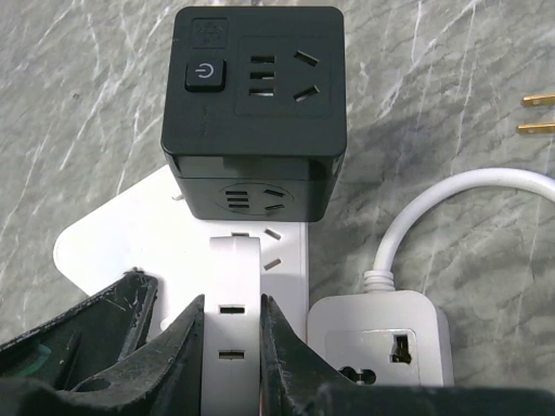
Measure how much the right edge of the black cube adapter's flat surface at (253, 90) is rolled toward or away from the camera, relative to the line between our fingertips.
toward the camera by 5°
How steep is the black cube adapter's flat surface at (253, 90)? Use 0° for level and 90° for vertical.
25°
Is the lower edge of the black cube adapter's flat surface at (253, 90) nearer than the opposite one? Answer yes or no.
yes
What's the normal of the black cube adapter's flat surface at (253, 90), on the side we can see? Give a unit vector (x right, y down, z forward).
x=-0.05, y=-0.34, z=-0.94
